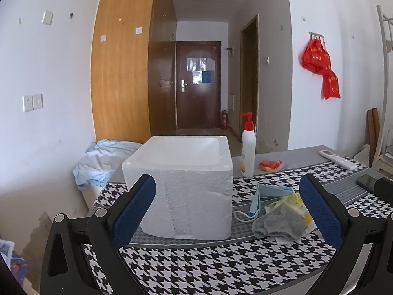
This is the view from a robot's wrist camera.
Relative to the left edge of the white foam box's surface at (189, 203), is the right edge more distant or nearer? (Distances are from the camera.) Nearer.
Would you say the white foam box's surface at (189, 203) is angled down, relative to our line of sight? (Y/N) Y
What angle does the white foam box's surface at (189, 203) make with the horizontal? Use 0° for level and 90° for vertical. 89 degrees.
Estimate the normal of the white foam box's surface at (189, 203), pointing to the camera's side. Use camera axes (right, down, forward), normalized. (-0.10, 0.35, -0.93)
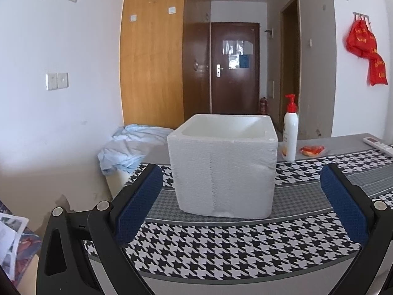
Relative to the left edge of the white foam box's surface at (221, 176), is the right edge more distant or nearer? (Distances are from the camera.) Nearer.
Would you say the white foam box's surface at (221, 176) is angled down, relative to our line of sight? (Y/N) Y
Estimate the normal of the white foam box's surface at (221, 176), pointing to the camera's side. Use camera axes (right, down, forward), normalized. (-0.28, 0.39, -0.88)
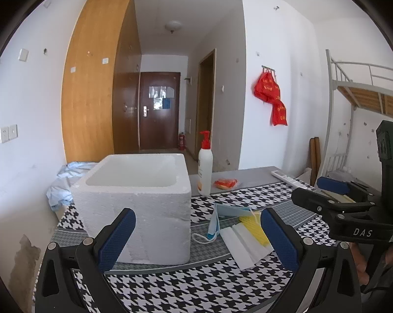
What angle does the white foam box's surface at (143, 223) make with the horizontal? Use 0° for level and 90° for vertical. 89 degrees.
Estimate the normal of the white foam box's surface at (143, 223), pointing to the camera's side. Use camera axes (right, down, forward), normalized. (0.15, 0.29, -0.95)
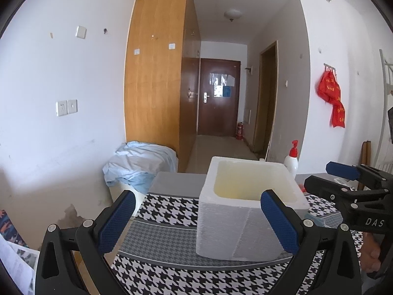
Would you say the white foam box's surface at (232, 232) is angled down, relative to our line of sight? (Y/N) Y
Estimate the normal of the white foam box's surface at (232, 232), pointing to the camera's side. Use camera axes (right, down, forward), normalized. (-0.21, 0.32, -0.92)
